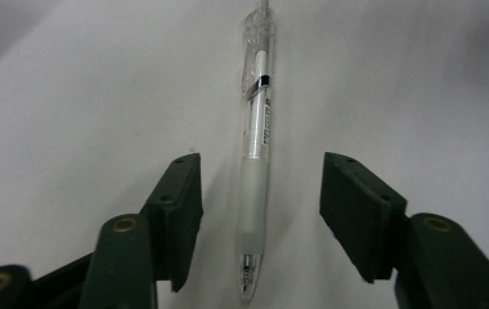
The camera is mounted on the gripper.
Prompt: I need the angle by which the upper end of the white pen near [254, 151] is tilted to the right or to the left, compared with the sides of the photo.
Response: Right by 3 degrees.

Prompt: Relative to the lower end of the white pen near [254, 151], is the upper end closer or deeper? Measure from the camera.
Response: Deeper.

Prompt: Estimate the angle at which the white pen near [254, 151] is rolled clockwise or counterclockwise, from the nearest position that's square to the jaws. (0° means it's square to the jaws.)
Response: CW by 4 degrees.

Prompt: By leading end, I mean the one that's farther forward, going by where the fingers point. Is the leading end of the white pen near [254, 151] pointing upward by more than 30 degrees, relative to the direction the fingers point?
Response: Yes.

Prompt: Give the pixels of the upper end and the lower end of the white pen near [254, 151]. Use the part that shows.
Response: [261, 0] and [248, 299]

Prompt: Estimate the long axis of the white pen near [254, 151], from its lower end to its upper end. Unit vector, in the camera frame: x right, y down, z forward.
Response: (0.05, -0.94, 0.33)

